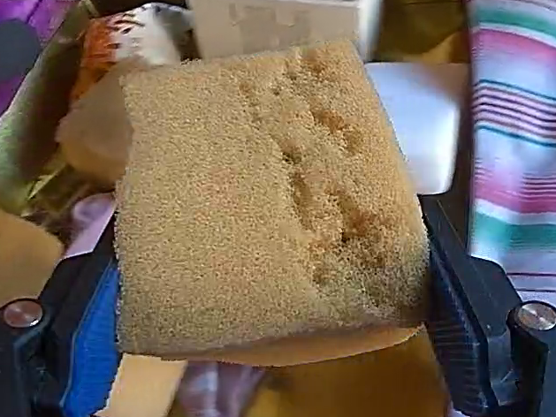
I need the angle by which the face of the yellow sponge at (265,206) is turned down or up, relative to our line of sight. Up by 23 degrees.
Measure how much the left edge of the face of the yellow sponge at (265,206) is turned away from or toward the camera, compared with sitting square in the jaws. Toward the camera by 2 degrees.
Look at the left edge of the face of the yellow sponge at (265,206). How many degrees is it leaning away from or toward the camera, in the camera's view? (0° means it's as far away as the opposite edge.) Toward the camera by 2 degrees.
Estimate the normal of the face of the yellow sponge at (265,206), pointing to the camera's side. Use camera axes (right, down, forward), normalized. x=0.05, y=-0.39, z=-0.92
